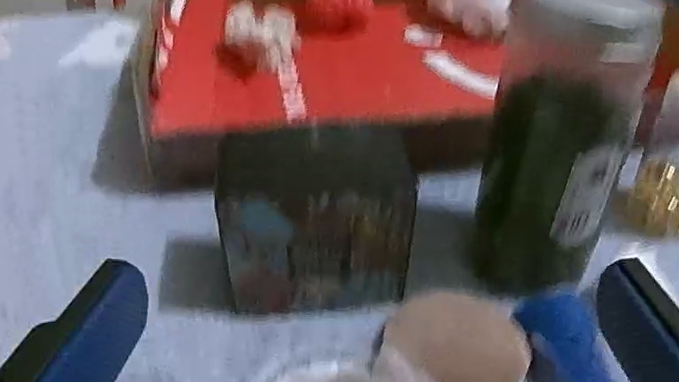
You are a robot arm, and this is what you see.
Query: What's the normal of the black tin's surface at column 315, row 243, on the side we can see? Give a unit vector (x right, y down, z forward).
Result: x=0.14, y=0.62, z=-0.77
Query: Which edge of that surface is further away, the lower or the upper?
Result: lower
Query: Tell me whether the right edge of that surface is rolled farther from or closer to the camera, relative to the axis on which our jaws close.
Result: farther
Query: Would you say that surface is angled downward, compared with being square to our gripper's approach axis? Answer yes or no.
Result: yes
